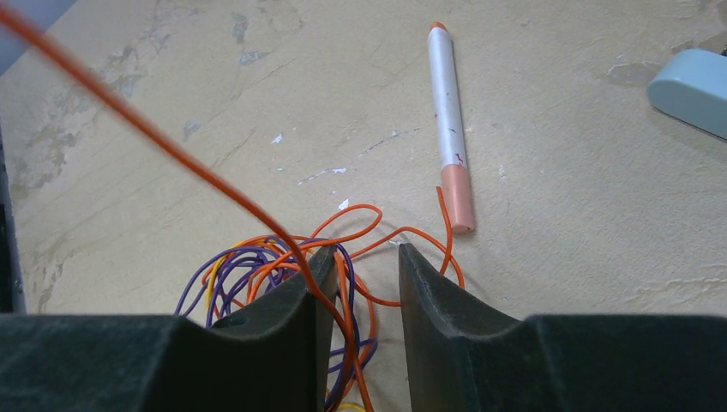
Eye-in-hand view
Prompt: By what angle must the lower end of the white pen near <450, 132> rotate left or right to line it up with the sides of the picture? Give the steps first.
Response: Ends: lower <462, 232>; upper <436, 22>
Result: Turn it 7° left.

